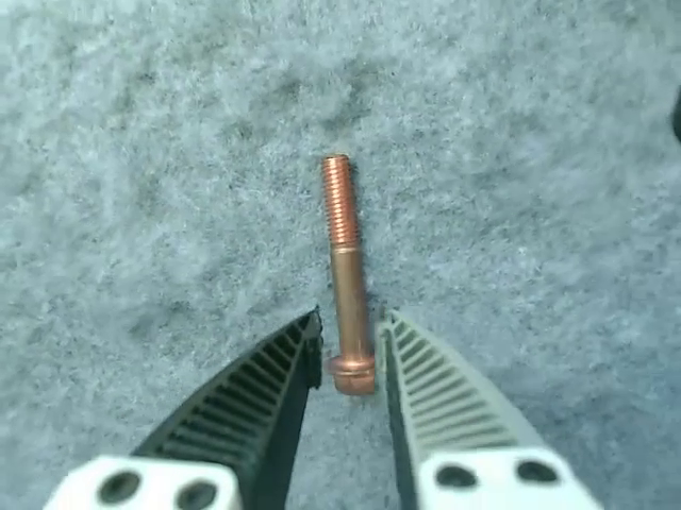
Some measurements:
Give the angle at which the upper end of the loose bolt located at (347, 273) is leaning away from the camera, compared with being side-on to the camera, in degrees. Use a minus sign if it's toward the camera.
-4
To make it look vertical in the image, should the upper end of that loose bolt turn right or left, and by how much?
turn it 6° right
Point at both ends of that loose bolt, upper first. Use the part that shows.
(335, 155) and (360, 395)
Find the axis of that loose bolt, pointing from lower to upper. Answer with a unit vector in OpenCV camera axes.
[-0.10, -0.99, -0.02]
